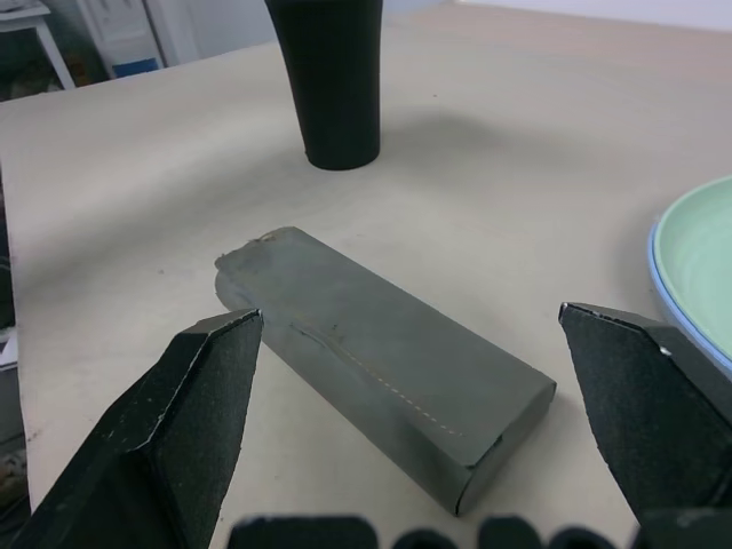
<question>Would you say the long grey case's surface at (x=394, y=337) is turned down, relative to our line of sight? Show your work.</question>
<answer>Normal (right, down, forward): (-0.04, -0.78, -0.62)
Result: Nope.</answer>
